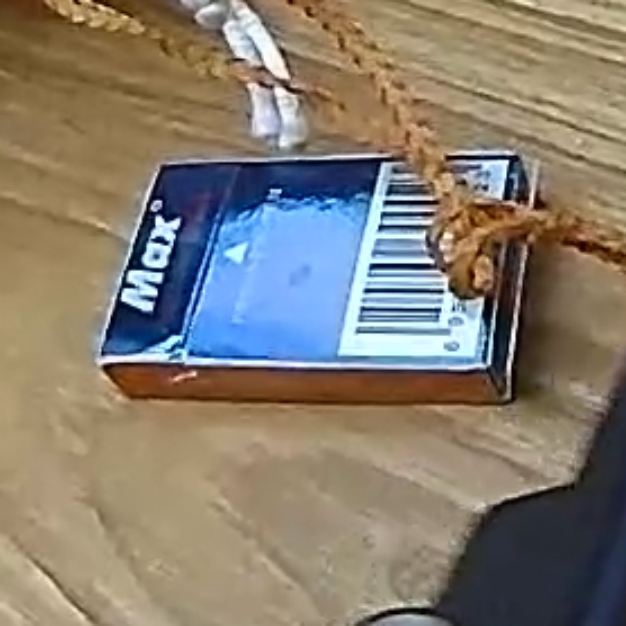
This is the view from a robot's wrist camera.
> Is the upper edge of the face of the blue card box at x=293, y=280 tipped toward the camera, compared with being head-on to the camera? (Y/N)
N
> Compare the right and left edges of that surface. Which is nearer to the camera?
The right edge
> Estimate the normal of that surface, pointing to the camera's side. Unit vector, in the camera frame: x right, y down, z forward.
(-0.38, -0.51, -0.77)
